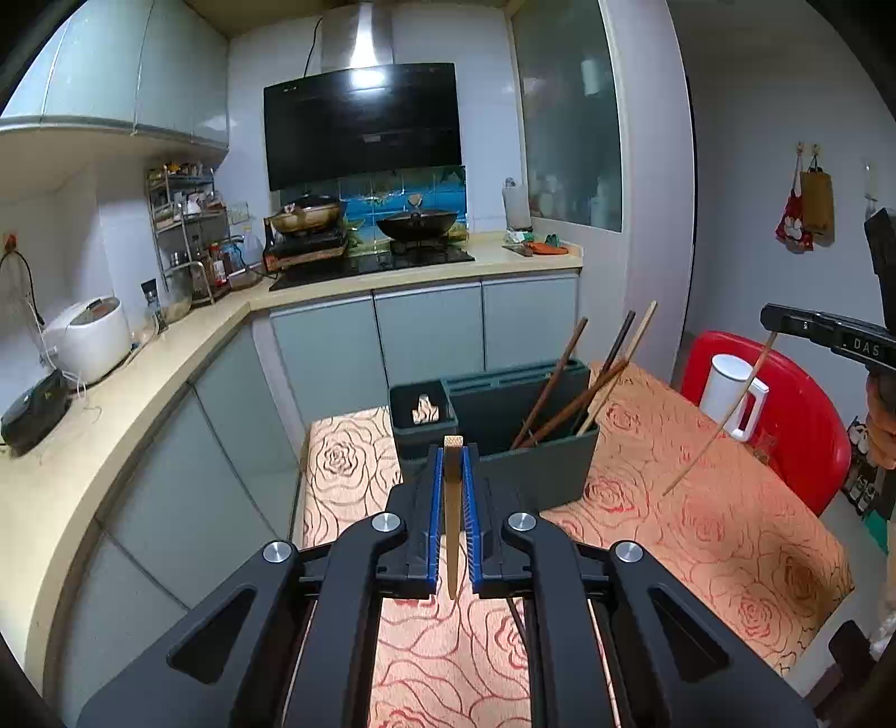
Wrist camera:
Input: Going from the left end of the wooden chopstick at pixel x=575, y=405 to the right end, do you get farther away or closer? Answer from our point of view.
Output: closer
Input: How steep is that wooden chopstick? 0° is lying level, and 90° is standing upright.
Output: 52°
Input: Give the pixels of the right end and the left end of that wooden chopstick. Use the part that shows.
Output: x=626, y=359 and x=523, y=448
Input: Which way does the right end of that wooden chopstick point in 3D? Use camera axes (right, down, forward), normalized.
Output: (0.54, -0.65, -0.54)
